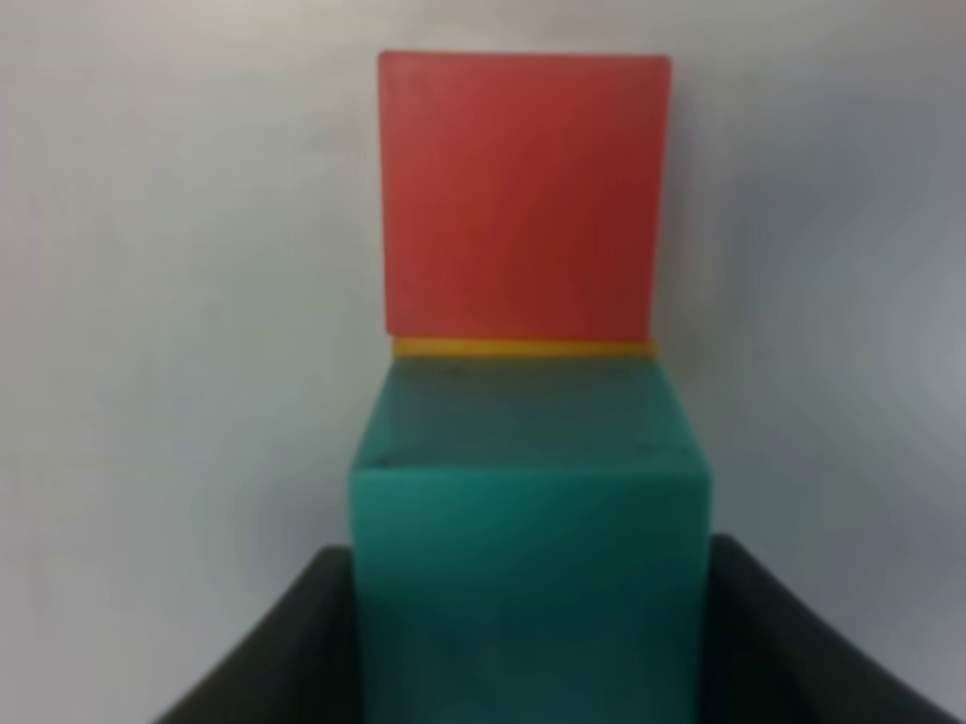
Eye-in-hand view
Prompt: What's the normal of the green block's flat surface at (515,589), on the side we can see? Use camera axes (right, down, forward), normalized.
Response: [0.03, 0.28, -0.96]

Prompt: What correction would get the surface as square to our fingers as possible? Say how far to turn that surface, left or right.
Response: 0°

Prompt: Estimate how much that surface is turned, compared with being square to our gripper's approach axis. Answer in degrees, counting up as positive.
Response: 6

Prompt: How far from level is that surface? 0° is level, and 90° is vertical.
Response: 1°

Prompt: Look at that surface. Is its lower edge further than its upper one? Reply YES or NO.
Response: YES

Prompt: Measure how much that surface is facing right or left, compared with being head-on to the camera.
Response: right by 4°

